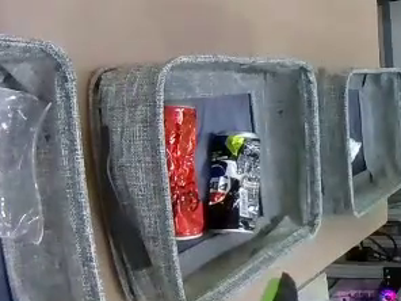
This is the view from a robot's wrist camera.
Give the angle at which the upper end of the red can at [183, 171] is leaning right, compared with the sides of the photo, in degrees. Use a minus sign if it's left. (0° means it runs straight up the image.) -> -5
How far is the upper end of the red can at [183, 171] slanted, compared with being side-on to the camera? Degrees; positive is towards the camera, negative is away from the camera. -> 0
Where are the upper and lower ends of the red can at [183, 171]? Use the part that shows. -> [179, 104] and [190, 238]
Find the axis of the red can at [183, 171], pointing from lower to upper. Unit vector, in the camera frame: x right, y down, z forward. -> [-0.08, -1.00, 0.03]
